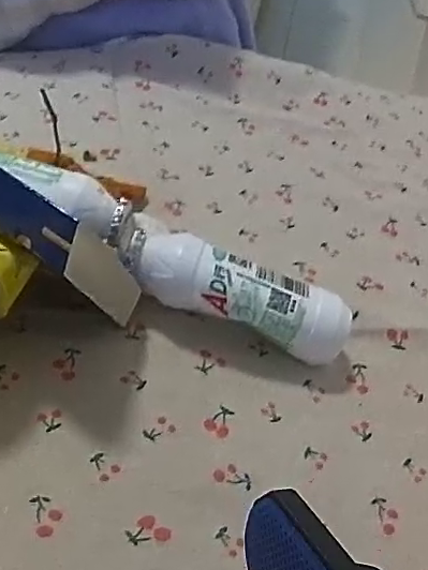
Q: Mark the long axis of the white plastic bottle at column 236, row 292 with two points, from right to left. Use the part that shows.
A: column 347, row 339 and column 124, row 247
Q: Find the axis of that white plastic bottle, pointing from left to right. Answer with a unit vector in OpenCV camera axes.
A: [0.92, 0.37, 0.11]
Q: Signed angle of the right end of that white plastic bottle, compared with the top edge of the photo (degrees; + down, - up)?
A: 22
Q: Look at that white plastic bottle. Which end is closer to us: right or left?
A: the left end
